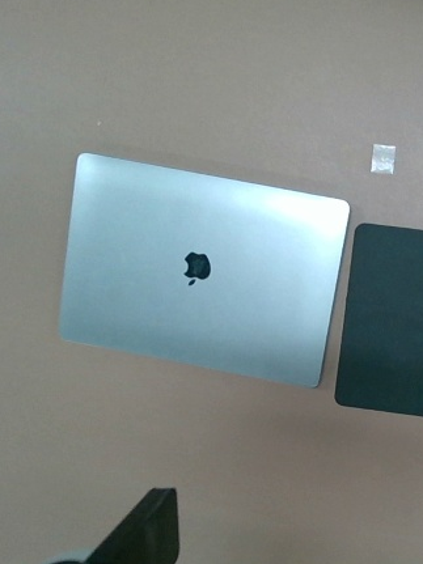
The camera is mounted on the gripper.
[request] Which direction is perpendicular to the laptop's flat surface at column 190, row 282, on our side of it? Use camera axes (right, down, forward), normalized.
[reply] (-0.34, 0.08, -0.94)
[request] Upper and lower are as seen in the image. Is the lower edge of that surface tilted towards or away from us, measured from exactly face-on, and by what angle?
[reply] away by 5 degrees
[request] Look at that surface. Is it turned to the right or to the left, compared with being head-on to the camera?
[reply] left
